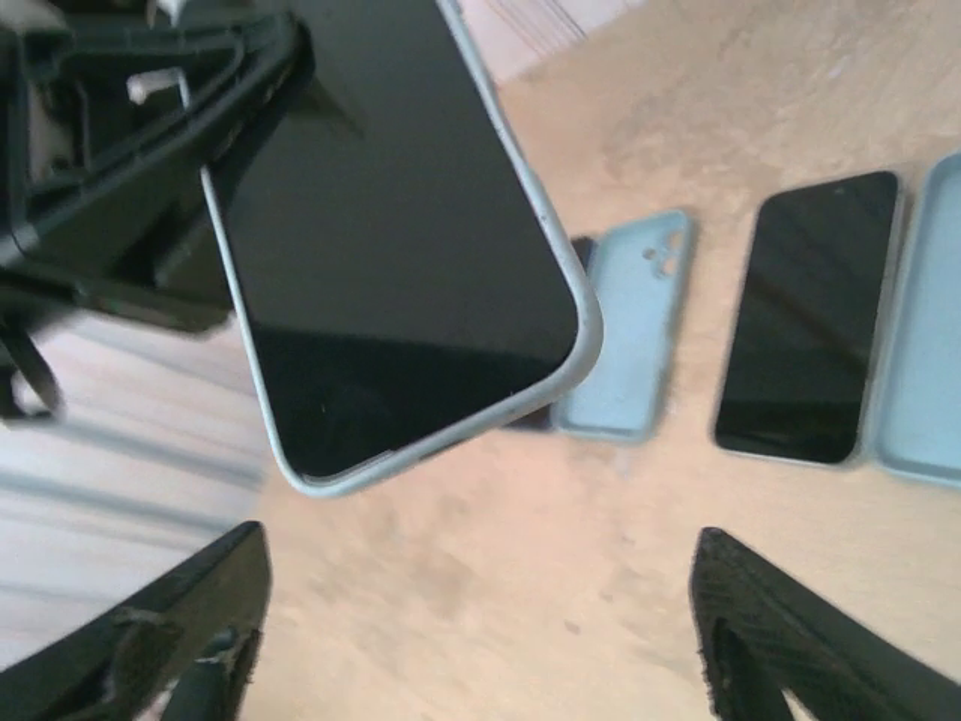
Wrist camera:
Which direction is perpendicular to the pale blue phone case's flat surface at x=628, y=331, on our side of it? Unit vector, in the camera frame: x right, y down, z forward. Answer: x=-0.73, y=-0.36, z=-0.58
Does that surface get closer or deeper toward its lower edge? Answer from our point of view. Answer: Closer
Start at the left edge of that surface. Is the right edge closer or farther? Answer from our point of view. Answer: Closer
